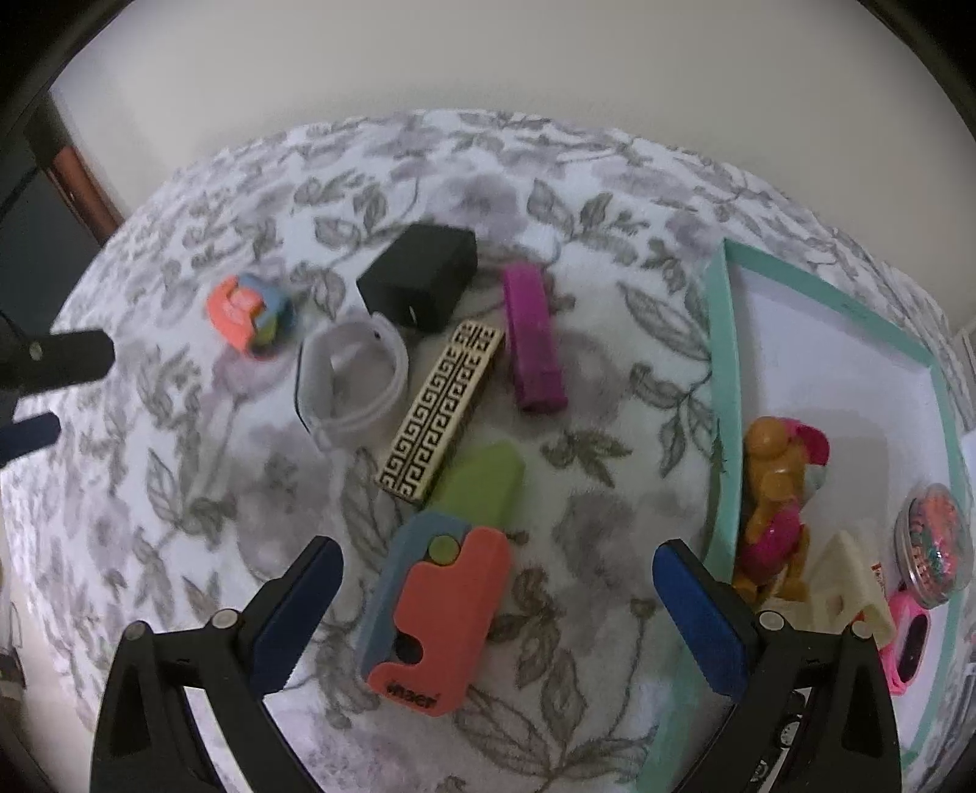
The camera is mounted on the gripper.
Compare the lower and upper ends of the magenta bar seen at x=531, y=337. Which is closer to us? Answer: the lower end
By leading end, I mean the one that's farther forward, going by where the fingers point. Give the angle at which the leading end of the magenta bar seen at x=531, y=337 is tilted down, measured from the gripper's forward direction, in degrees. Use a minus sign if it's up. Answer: -53
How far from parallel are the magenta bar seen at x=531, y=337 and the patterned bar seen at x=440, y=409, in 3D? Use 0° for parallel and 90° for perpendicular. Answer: 23°
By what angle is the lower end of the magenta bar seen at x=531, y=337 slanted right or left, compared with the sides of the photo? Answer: 5° right
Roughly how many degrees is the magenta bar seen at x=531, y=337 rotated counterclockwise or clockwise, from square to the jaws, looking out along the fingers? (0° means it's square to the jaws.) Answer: 2° counterclockwise
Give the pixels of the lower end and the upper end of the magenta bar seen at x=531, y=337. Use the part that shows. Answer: x=538, y=414 and x=523, y=260
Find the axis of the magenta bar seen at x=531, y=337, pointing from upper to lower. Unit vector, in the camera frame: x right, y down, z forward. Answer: x=0.02, y=0.89, z=-0.46
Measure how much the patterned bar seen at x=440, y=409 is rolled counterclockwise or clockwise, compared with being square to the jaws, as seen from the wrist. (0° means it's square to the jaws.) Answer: 26° clockwise
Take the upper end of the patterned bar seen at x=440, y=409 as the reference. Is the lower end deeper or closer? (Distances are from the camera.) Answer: closer
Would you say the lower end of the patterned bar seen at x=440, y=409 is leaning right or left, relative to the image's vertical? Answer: left
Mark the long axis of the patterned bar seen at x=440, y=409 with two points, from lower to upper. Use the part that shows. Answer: x=398, y=498 and x=484, y=320
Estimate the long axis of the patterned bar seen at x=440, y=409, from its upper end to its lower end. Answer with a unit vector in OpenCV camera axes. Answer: x=-0.38, y=0.84, z=-0.39
